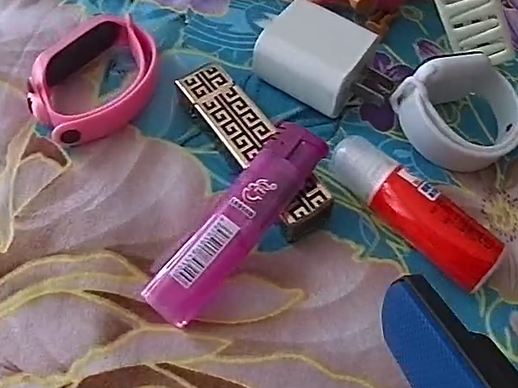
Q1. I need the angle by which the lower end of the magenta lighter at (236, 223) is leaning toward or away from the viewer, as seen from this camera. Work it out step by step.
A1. Ends: lower (159, 314); upper (309, 129)
Axis, upper to lower (right, down, forward): (-0.61, 0.77, -0.21)
Result: 8 degrees toward the viewer

